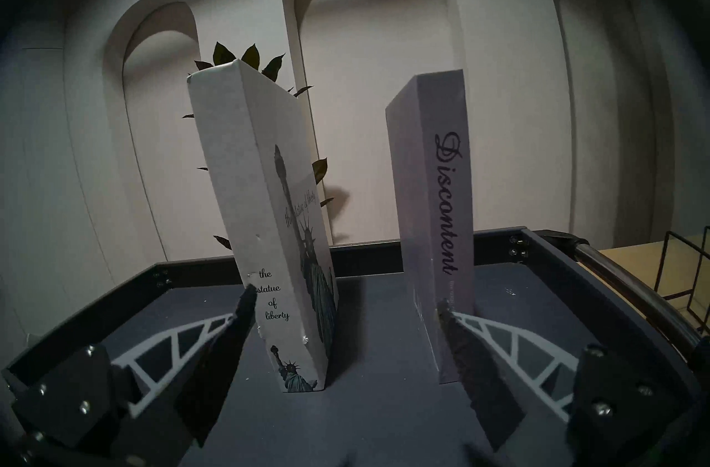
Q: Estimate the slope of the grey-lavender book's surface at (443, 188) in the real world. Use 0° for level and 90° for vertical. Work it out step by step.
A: Normal (right, down, forward): (-0.02, 0.32, -0.95)
Up: (-0.16, -0.95, -0.28)
Result: 88 deg
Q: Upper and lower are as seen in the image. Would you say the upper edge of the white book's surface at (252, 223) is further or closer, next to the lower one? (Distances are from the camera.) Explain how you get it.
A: Normal (right, down, forward): (-0.04, 0.31, -0.95)
Result: Closer
